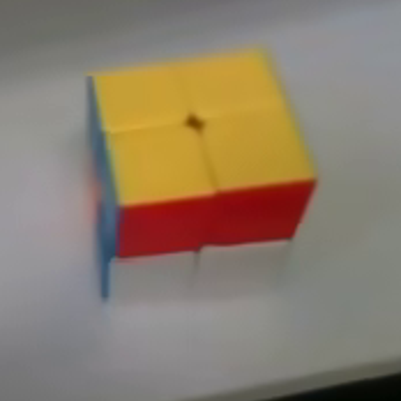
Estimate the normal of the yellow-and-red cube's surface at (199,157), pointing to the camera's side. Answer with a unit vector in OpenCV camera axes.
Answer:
x=0.14, y=-0.65, z=-0.75
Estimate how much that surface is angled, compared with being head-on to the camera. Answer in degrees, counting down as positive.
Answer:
-44
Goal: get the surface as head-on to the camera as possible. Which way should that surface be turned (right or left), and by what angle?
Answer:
turn it 10° left
